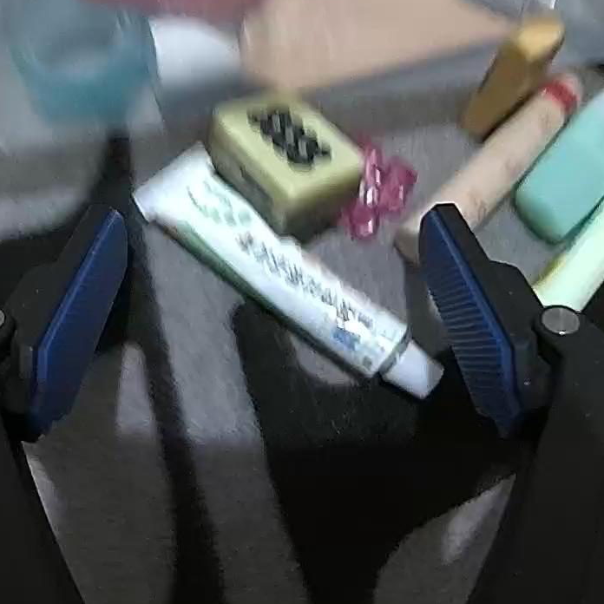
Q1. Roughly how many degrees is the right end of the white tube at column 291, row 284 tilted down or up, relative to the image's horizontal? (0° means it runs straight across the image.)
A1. 38 degrees down

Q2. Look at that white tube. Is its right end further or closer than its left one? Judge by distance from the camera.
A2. Closer

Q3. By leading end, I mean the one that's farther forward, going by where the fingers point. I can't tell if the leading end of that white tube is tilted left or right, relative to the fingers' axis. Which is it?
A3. Left

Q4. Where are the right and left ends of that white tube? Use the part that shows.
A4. column 434, row 388 and column 154, row 170

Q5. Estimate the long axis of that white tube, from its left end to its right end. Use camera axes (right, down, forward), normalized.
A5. x=0.77, y=0.62, z=-0.14

